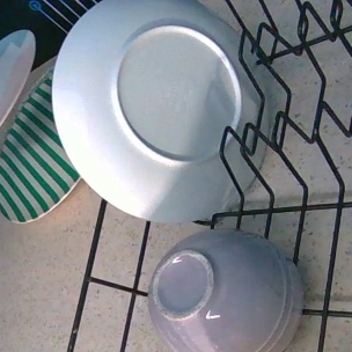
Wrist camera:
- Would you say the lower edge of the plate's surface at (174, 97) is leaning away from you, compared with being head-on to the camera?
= no
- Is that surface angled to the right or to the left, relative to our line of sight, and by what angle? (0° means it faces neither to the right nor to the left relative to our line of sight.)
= to the right by 29 deg
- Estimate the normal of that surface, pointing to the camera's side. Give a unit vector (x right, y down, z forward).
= (0.46, -0.23, -0.86)
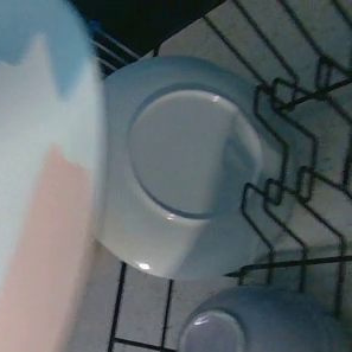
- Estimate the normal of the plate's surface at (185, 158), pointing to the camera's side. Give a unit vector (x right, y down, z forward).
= (0.40, -0.32, -0.86)
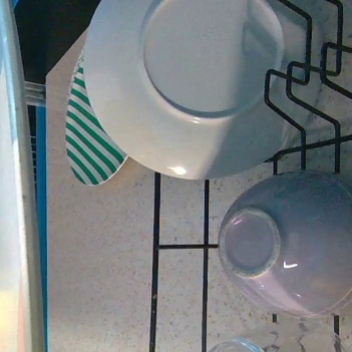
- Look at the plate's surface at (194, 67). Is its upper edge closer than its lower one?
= no
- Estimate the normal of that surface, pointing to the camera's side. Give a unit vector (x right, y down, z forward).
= (0.27, -0.13, -0.95)
